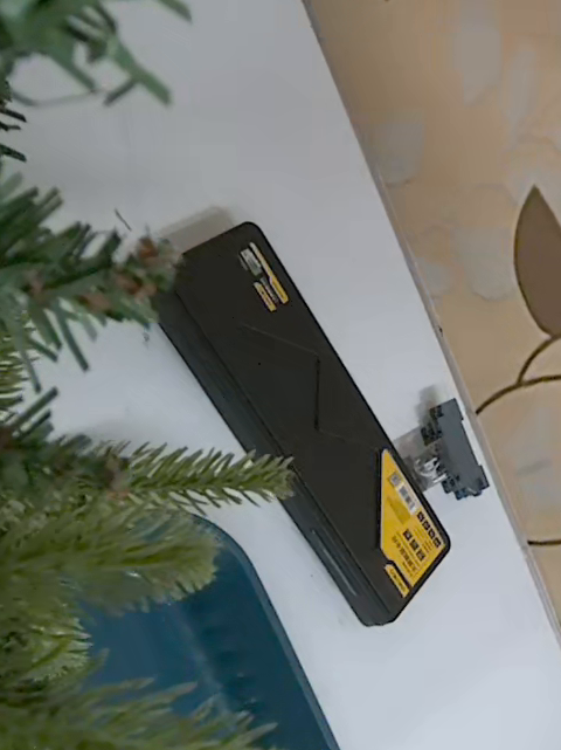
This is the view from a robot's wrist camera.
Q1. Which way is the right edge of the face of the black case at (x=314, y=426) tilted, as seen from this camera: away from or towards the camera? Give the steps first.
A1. Normal (right, down, forward): [0.53, -0.31, -0.79]
Result: Away.

